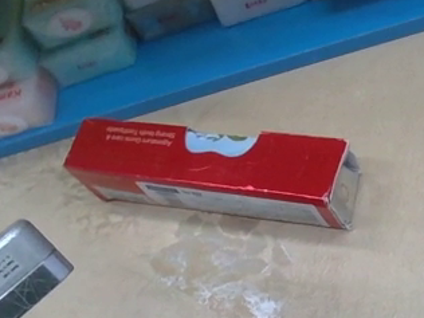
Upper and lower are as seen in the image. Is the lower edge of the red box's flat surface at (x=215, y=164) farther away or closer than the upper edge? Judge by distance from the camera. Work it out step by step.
Normal (right, down, forward): (-0.38, -0.56, -0.74)
Result: closer

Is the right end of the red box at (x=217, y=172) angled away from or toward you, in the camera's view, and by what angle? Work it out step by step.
Ends: right (x=356, y=193); left (x=65, y=150)
Axis, left to right (right, down, forward): (0.86, 0.10, -0.51)
Result: 32 deg toward me

